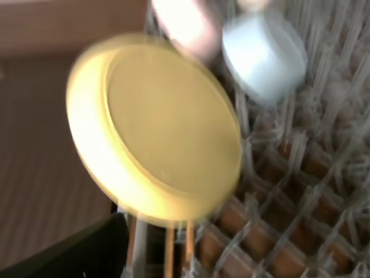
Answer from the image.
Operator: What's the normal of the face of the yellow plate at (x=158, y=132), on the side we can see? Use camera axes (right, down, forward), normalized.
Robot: x=0.64, y=-0.36, z=-0.67
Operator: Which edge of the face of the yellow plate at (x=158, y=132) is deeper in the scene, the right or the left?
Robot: The right edge
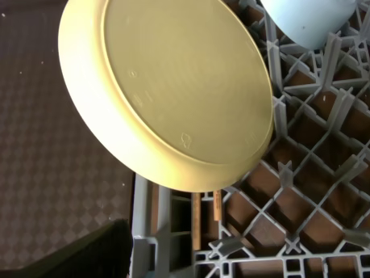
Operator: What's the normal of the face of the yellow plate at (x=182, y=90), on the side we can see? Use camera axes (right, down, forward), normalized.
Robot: x=0.55, y=-0.26, z=-0.79
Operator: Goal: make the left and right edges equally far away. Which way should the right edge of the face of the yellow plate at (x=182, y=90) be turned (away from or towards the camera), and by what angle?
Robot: Turn it towards the camera by 37 deg
